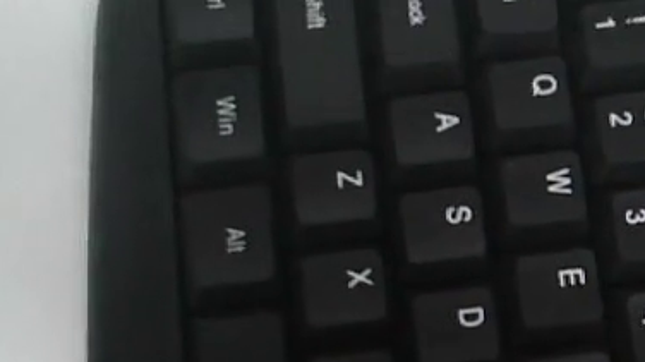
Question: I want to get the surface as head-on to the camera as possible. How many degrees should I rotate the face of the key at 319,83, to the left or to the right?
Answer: Turn it 13 degrees right

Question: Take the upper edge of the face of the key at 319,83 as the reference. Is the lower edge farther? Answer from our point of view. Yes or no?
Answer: No

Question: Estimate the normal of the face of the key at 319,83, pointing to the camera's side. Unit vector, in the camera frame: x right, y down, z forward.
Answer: (-0.20, -0.39, -0.90)

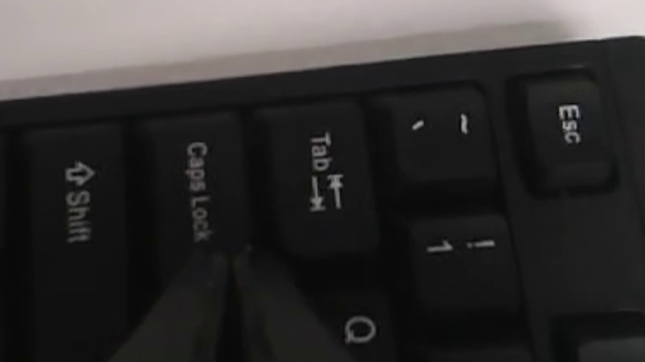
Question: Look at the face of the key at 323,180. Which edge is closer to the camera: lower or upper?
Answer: Lower

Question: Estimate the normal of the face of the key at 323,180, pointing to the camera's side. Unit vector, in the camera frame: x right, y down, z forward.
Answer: (0.07, -0.22, -0.97)

